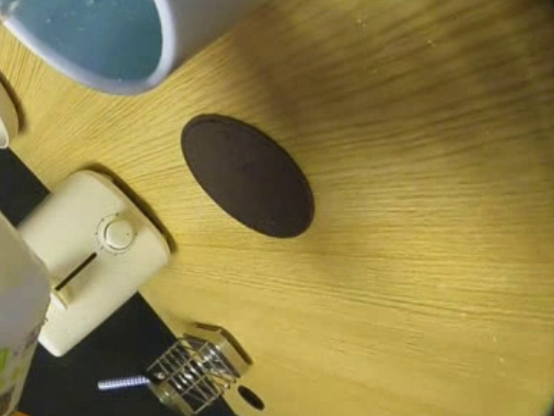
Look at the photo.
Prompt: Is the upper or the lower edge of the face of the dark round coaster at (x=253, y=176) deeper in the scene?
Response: Lower.

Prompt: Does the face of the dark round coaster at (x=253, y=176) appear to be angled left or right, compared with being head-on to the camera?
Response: Left.

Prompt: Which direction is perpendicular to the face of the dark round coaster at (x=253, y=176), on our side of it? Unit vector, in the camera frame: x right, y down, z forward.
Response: (-0.43, 0.69, -0.58)

